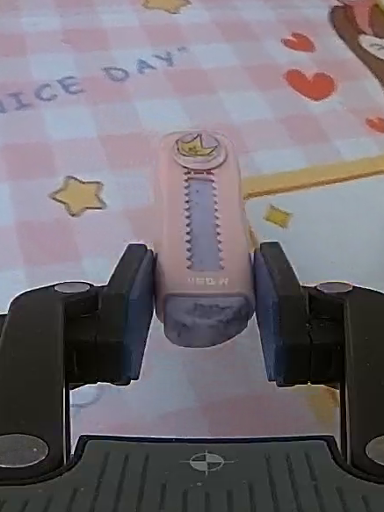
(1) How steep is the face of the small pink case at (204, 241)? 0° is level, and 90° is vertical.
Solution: 8°
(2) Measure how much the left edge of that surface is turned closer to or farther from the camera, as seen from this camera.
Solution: Closer by 3°
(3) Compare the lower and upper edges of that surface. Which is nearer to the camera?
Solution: Lower
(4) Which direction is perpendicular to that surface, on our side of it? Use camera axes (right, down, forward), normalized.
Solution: [0.03, -0.67, -0.74]
